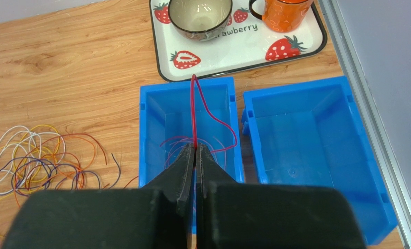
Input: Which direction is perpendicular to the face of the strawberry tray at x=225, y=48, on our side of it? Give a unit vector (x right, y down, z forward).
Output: (-0.08, -0.26, -0.96)
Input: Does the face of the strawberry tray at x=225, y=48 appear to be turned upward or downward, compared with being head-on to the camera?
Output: up
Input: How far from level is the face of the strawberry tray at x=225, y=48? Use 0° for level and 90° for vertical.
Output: 0°
